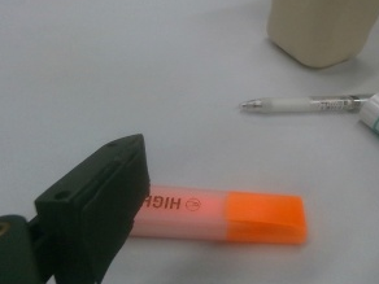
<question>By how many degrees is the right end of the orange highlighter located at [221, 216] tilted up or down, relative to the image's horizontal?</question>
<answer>down by 4°</answer>
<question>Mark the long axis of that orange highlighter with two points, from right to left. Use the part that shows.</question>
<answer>[305, 221] and [135, 210]</answer>
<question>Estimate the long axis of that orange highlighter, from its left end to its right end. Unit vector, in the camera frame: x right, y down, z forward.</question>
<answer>[0.99, 0.09, -0.11]</answer>
